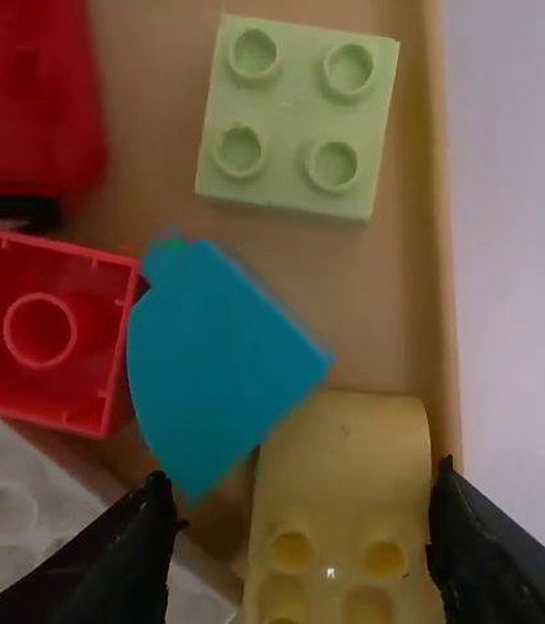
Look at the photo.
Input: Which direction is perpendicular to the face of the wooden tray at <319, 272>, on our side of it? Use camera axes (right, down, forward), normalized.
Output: (-0.09, 0.06, -0.99)
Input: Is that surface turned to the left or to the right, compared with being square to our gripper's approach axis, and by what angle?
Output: Left by 2 deg
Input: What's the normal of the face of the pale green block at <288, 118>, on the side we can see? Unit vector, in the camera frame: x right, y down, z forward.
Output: (-0.08, 0.05, -1.00)
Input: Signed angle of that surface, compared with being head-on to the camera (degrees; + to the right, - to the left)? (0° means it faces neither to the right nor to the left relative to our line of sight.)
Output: -3
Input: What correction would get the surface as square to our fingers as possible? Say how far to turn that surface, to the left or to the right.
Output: Turn it right by 2 deg
